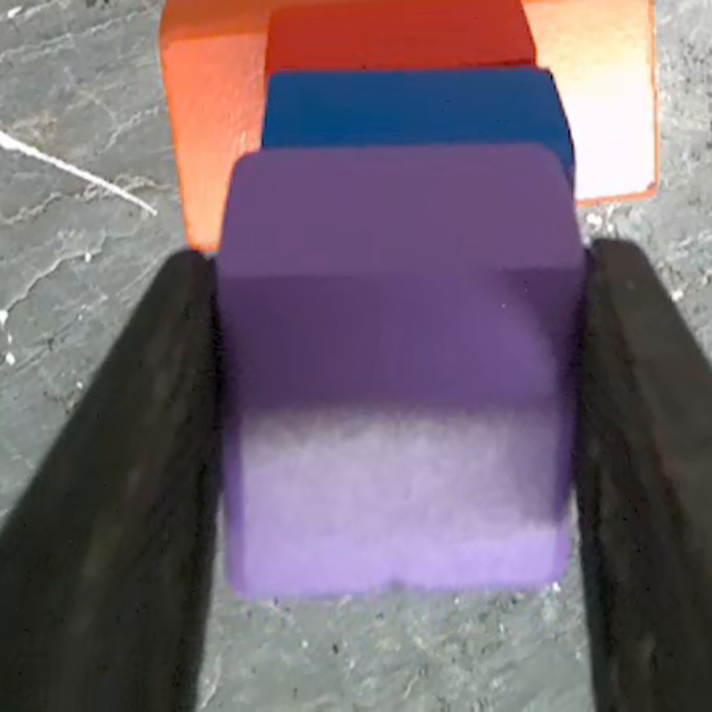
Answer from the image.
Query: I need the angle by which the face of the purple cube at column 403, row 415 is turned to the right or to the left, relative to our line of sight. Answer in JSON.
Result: {"direction": "right", "degrees": 5}
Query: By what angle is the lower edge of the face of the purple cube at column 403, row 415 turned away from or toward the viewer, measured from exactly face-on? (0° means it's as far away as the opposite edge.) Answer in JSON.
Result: {"direction": "away", "degrees": 44}
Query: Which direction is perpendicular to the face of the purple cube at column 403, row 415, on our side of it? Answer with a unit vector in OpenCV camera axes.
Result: (0.03, 0.67, -0.74)
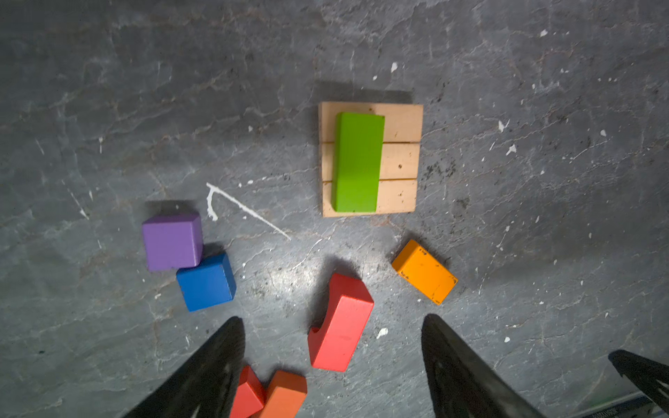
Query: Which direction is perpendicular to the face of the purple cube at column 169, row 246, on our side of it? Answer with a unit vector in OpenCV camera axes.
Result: (0.22, 0.27, -0.94)
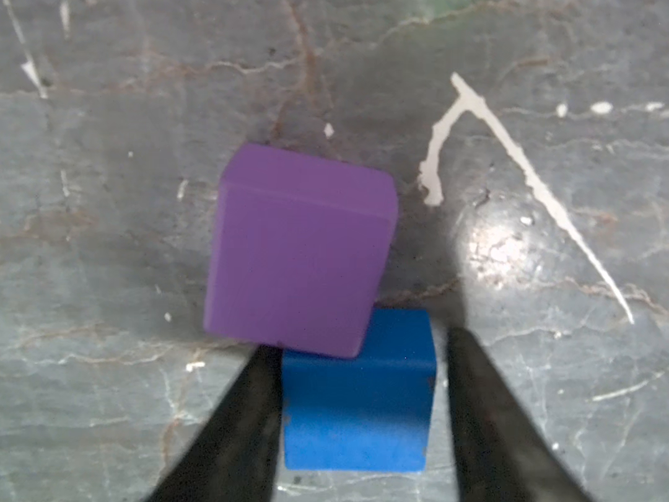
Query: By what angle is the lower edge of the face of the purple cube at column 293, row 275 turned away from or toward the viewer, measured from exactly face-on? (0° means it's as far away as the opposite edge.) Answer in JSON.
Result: {"direction": "away", "degrees": 40}
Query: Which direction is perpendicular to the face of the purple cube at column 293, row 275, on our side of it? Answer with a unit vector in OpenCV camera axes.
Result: (-0.06, 0.60, -0.80)
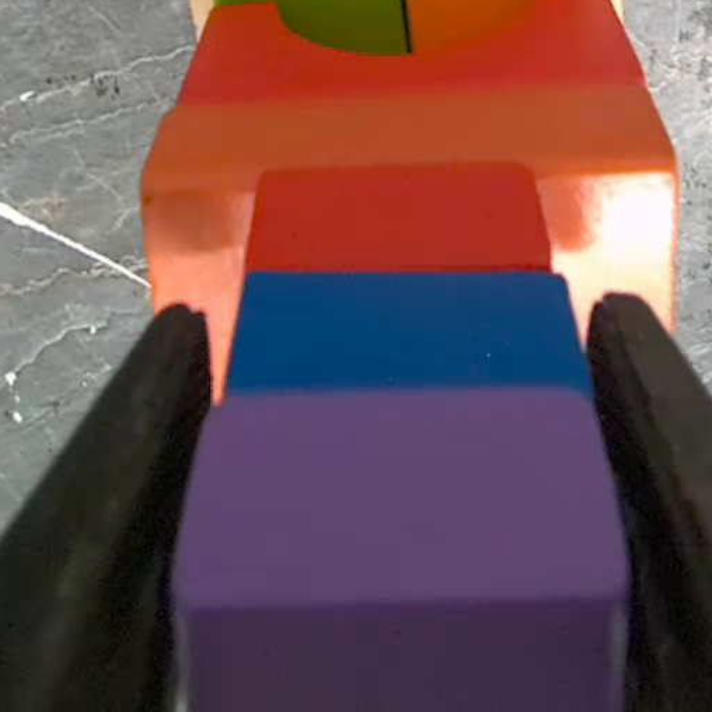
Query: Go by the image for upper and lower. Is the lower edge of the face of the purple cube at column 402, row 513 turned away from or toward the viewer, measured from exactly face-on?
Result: toward
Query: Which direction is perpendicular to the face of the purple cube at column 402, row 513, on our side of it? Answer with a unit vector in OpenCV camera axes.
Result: (-0.02, -0.65, -0.76)
